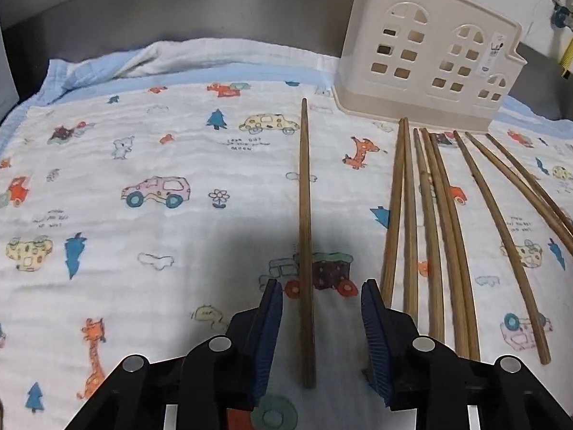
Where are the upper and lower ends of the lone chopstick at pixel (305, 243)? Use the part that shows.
(304, 98) and (309, 388)

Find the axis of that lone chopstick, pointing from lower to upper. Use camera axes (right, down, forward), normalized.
[0.03, -0.79, 0.61]

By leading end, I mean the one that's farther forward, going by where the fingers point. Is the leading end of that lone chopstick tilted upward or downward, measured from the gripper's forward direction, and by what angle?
Upward by 37°

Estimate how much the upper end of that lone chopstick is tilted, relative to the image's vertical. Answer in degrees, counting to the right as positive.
-1

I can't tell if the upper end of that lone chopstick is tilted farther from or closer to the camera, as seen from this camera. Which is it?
Farther from the camera

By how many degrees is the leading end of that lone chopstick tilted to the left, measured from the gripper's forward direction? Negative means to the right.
3

